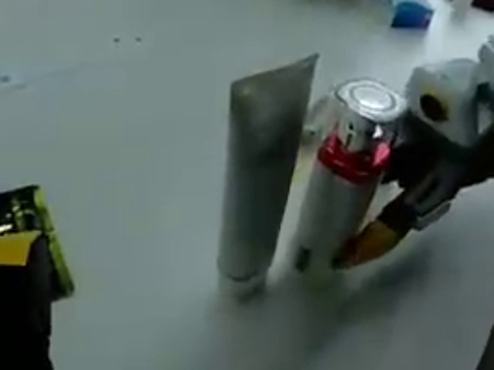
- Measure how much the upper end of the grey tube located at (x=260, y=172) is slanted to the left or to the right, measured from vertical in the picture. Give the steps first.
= Ends: upper (x=283, y=49); lower (x=237, y=294)
Result: 11° to the right.
